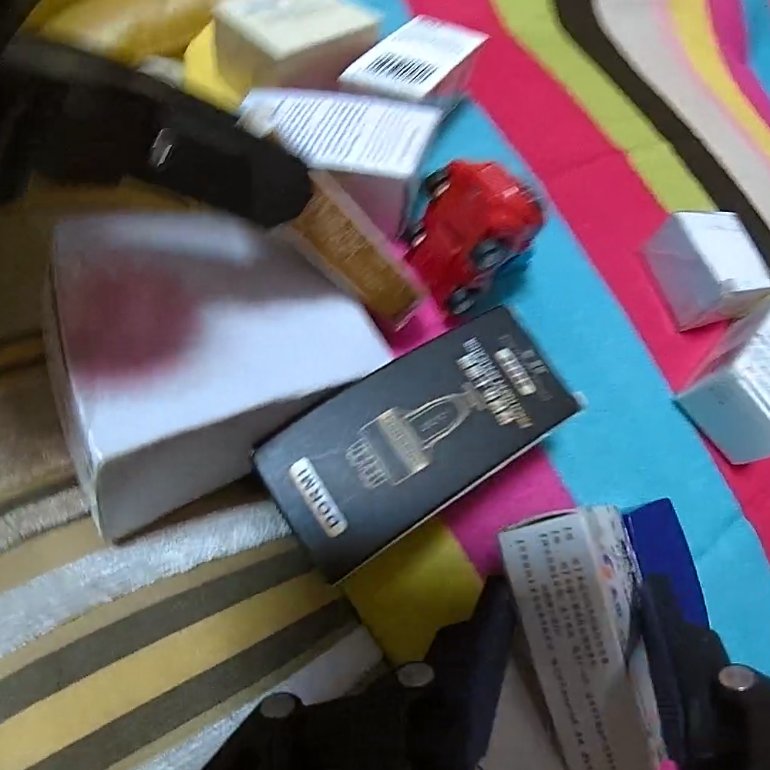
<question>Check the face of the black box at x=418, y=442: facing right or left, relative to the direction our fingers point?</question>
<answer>right</answer>
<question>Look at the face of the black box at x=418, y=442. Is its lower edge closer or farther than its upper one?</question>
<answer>closer</answer>
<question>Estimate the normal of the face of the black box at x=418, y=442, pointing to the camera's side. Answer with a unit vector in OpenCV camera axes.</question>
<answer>x=0.04, y=-0.34, z=-0.94</answer>
